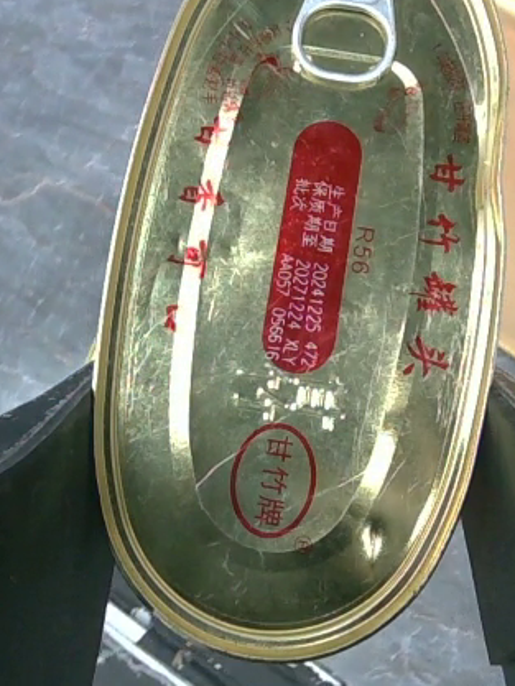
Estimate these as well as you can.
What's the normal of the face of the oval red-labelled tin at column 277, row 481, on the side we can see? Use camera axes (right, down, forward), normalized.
[-0.04, -0.05, -1.00]

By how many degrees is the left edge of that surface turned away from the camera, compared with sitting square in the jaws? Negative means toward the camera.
-1

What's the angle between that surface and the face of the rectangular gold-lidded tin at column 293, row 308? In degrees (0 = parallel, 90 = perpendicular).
4 degrees

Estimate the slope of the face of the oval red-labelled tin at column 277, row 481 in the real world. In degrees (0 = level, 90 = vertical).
11 degrees

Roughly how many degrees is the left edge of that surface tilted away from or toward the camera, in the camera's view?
0 degrees

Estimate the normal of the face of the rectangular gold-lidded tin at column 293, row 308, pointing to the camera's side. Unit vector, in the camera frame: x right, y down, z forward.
[-0.07, -0.10, -0.99]

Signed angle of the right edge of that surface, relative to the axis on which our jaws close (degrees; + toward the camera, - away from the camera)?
1

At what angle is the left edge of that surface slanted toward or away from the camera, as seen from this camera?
1 degree away

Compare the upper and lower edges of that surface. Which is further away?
upper

